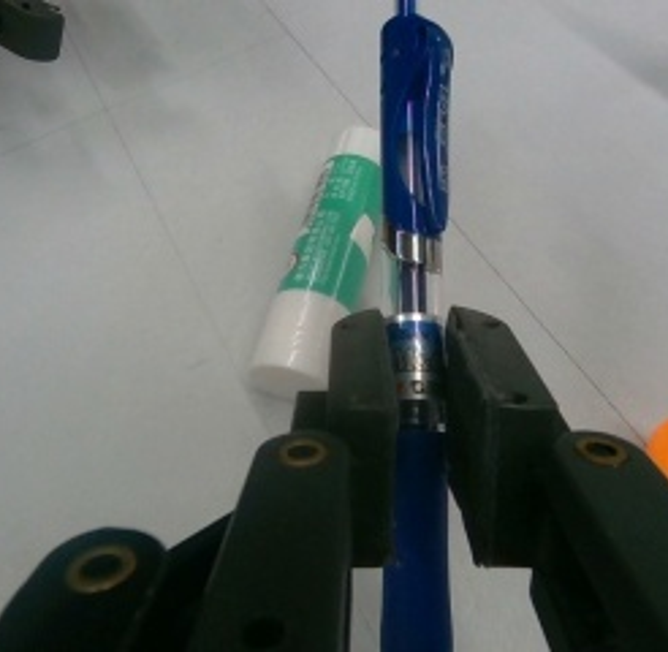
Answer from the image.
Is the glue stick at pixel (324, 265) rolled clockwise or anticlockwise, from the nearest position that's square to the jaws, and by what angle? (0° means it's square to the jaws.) clockwise by 20 degrees
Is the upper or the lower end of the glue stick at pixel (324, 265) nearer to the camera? lower
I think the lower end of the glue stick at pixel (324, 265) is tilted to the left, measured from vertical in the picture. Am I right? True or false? true
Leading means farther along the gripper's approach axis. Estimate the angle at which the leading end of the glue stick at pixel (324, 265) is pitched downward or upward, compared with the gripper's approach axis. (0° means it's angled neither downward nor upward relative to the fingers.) up by 44 degrees
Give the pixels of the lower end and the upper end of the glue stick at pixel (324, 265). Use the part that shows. (280, 396) and (370, 129)
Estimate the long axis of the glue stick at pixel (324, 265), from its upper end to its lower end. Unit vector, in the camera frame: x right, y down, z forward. (-0.27, 0.86, -0.45)
